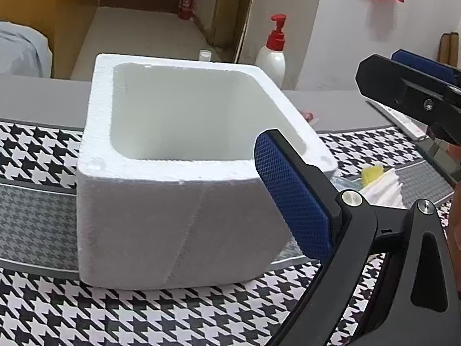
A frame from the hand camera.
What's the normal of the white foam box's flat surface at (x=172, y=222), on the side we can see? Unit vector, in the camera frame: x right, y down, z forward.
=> x=0.29, y=0.70, z=-0.66
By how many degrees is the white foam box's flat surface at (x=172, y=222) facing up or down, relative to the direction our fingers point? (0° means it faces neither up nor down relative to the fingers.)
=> down by 5°
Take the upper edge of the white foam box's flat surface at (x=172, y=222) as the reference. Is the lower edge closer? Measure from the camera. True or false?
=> false
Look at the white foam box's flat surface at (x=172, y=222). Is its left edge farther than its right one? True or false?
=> false
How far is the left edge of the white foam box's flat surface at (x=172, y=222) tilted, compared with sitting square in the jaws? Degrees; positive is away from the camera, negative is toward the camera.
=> 0
